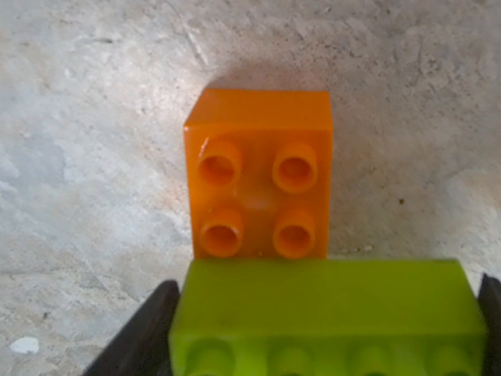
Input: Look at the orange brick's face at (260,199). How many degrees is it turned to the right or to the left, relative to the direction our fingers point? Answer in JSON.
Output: {"direction": "right", "degrees": 2}
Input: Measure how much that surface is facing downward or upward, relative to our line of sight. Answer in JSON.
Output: {"direction": "down", "degrees": 27}
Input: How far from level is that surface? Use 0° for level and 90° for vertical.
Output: 9 deg
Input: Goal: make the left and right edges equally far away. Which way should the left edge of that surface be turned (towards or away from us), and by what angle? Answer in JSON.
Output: {"turn": "towards", "degrees": 7}
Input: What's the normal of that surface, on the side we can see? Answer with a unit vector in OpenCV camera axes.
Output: x=-0.13, y=0.43, z=-0.90
